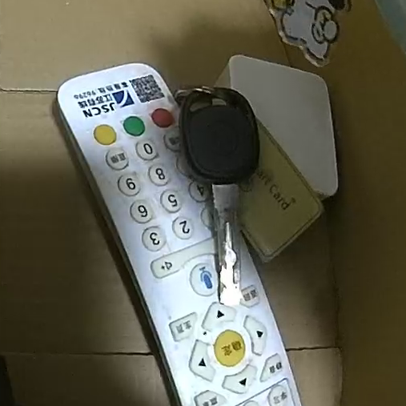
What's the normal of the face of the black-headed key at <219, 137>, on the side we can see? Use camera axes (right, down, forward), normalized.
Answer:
[0.21, -0.07, -0.97]
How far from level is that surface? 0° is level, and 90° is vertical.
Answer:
21°.
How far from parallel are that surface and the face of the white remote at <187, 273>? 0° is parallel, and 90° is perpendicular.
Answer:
16°.
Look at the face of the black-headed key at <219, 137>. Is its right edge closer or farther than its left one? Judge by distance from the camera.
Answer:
Farther.
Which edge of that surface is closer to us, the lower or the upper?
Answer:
Lower.
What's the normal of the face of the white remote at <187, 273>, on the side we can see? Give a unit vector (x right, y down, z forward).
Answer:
[0.33, -0.32, -0.89]
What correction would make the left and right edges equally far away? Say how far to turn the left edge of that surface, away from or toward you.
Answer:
Turn it 18° away from me.
